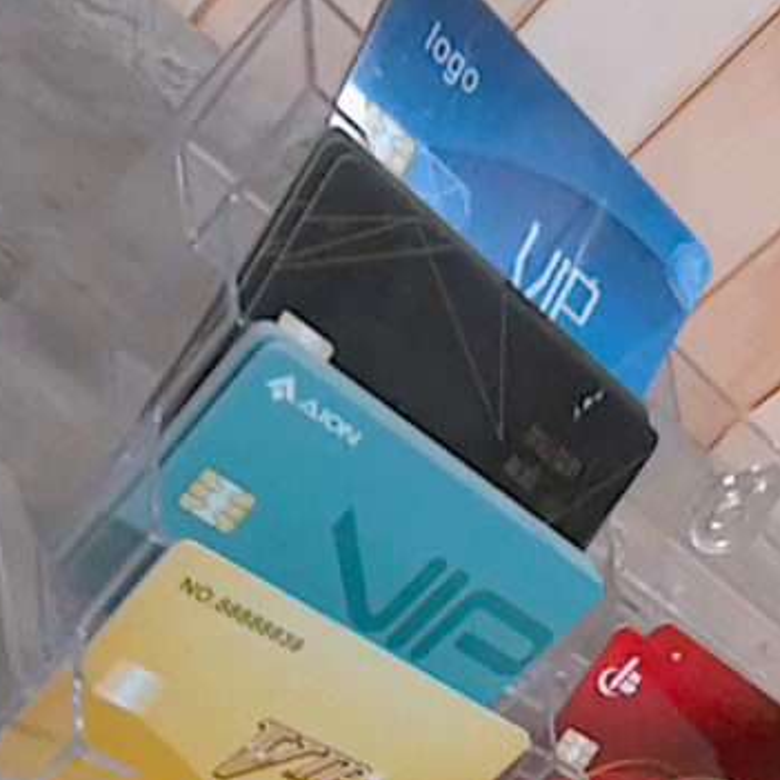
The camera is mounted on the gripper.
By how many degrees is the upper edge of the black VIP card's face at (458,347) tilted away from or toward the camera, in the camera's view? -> 3° away from the camera.
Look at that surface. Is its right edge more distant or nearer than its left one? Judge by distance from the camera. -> More distant.
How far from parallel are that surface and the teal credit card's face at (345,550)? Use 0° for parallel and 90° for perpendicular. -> 30°.
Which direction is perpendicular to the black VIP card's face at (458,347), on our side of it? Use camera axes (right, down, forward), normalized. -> x=0.42, y=-0.02, z=-0.91
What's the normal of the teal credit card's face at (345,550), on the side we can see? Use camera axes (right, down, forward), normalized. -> x=0.22, y=0.45, z=-0.87
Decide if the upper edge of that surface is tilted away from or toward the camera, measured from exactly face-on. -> Toward the camera.
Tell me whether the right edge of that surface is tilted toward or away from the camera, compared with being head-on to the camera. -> Away from the camera.
